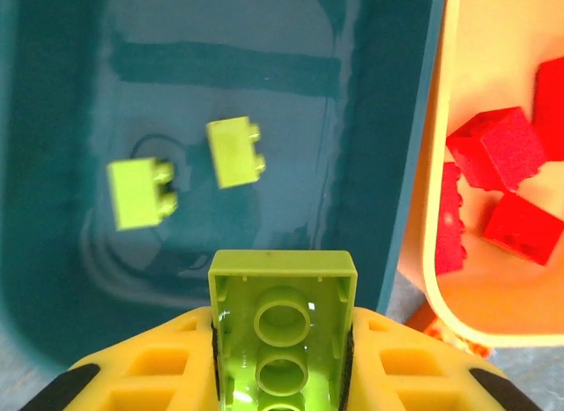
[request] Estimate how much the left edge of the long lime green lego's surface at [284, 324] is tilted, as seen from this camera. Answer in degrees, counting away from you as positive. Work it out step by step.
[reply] Normal (right, down, forward): x=0.01, y=0.24, z=-0.97
Result: -1
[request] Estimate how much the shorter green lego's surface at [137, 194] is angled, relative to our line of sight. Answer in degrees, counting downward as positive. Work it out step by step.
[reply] Normal (right, down, forward): x=0.21, y=0.13, z=-0.97
Result: 6
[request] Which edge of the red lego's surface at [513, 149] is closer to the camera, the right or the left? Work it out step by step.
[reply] Normal (right, down, forward): x=0.17, y=0.13, z=-0.98
Result: Left.
